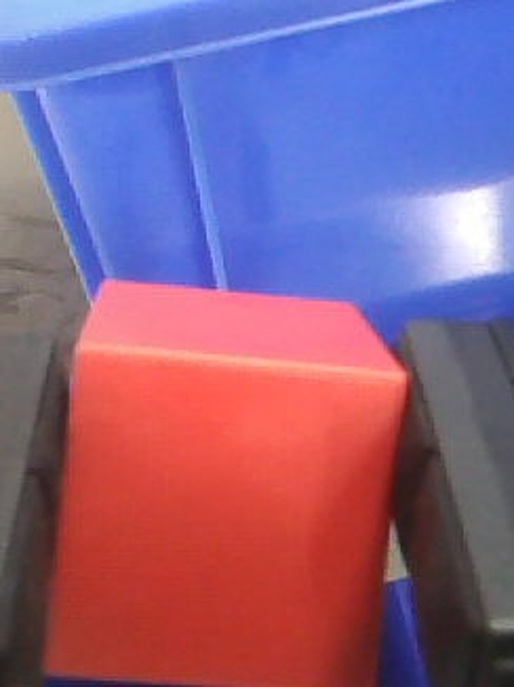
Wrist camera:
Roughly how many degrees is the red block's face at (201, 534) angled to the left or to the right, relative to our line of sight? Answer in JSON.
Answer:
{"direction": "left", "degrees": 3}
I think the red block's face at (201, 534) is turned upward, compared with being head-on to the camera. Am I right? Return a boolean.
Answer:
false
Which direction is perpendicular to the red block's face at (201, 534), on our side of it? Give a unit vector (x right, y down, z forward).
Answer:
[0.00, 0.23, -0.97]
